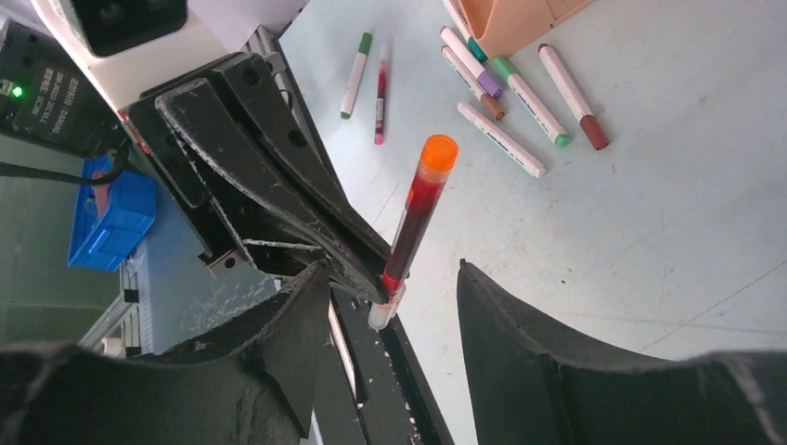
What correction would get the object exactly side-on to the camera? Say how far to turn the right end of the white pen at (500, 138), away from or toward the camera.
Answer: turn it 34° away from the camera
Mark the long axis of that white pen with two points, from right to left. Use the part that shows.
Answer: (543, 174) and (458, 103)
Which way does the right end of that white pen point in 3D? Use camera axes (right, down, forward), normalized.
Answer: (0.48, 0.66, -0.58)
